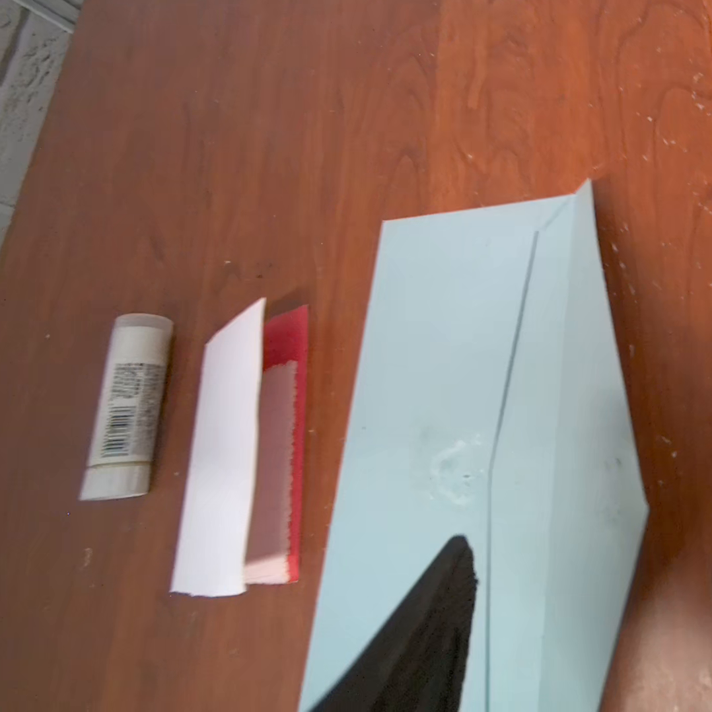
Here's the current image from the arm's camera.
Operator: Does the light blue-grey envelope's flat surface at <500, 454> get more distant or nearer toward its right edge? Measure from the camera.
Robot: nearer
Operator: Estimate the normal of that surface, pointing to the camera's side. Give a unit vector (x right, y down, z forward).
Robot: [-0.75, -0.18, -0.64]
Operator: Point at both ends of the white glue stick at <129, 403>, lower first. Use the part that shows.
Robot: <112, 498> and <145, 313>
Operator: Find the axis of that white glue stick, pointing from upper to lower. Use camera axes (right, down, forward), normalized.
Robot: [-0.01, 0.97, -0.24]
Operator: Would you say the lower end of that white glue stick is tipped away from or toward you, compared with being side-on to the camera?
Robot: toward
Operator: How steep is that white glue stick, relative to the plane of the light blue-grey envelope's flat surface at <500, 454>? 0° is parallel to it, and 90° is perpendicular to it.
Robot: 0°
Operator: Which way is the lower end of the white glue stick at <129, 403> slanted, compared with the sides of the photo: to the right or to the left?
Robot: left
